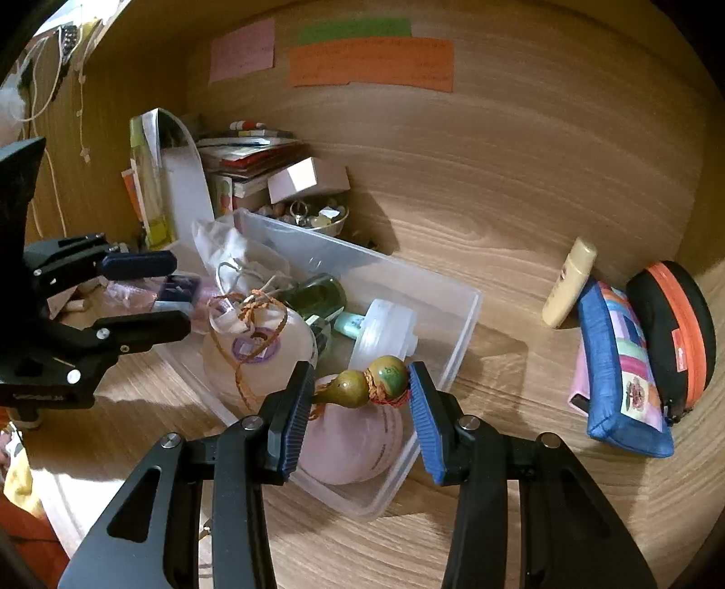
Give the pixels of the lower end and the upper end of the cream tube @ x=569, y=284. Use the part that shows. x=546, y=325 and x=588, y=242
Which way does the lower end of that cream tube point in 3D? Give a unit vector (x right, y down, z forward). [-0.02, 0.76, 0.65]
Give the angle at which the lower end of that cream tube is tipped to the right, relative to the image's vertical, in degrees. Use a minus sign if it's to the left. -27
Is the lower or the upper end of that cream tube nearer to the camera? The upper end.
